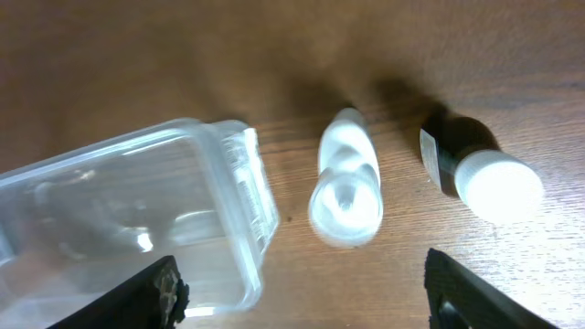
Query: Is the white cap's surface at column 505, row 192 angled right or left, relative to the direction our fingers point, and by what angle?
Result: left by 12 degrees
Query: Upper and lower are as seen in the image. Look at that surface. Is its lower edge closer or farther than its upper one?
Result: farther
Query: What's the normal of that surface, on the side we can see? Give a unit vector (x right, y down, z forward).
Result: [-0.21, 0.29, -0.93]
